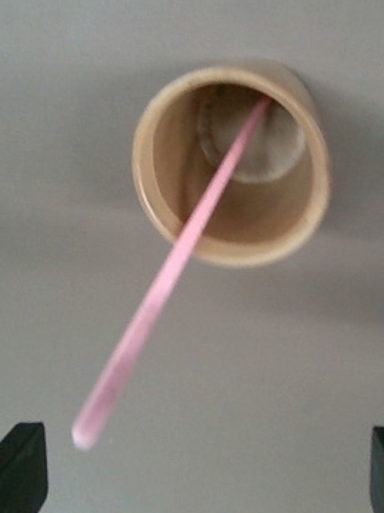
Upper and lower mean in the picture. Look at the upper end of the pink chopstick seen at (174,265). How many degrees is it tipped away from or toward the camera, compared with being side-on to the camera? Away by 38 degrees
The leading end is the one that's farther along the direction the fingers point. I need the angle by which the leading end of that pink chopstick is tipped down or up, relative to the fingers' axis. Up by 42 degrees
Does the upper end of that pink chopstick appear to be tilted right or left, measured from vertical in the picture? Right
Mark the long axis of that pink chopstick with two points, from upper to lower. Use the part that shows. (265,96) and (77,447)
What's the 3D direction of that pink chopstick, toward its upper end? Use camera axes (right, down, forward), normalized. (0.38, -0.73, 0.57)
